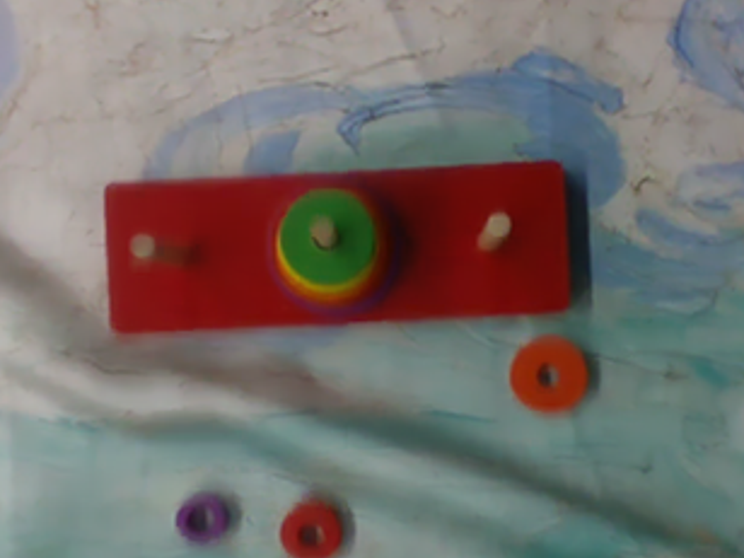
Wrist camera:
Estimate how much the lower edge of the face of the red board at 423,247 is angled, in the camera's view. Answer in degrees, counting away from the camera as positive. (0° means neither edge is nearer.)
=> -6
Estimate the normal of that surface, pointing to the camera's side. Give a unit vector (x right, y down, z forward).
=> x=-0.05, y=-0.08, z=-1.00
